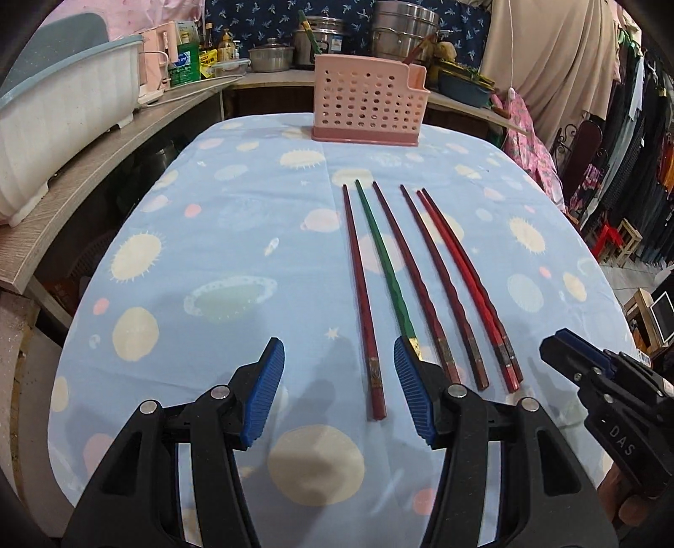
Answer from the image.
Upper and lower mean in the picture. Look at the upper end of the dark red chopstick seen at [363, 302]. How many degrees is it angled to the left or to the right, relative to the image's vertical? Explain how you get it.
Ends: upper [343, 185]; lower [380, 420]
Result: To the left by 9°.

